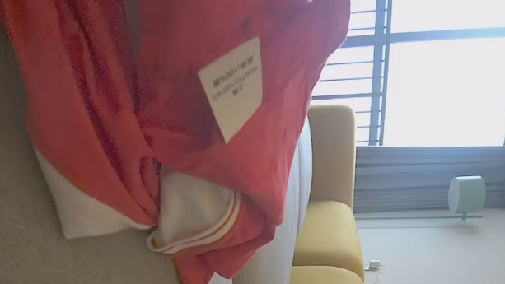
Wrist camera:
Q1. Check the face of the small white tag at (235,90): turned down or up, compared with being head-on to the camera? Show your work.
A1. Normal (right, down, forward): x=0.67, y=0.29, z=-0.68
Result: down

